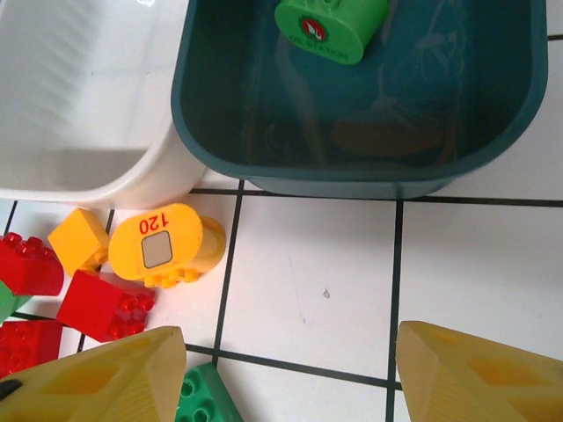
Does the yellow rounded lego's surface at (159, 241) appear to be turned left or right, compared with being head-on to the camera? left
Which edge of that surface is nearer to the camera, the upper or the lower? lower
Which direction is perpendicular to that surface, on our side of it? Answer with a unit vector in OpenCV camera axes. x=-0.27, y=-0.25, z=-0.93
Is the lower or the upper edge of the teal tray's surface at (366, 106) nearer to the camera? lower
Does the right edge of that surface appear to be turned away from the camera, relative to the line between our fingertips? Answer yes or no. no
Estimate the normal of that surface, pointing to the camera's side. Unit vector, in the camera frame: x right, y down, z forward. x=-0.25, y=-0.24, z=-0.94
